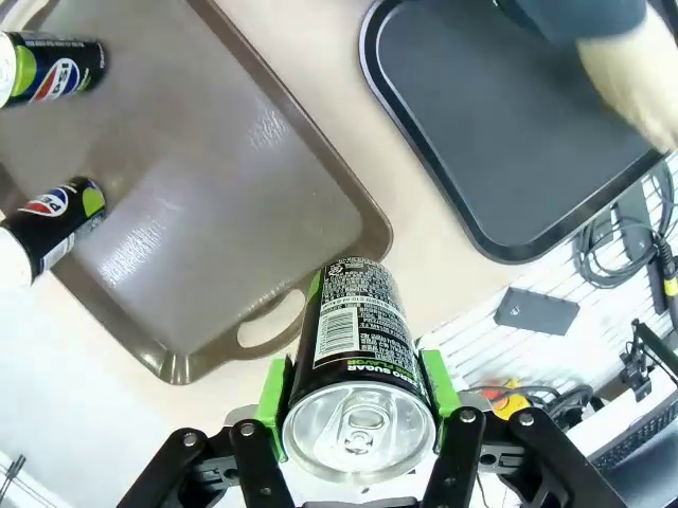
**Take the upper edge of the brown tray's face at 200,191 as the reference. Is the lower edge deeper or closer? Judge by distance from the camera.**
deeper

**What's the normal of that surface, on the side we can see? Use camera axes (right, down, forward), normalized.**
[0.03, 0.44, -0.90]

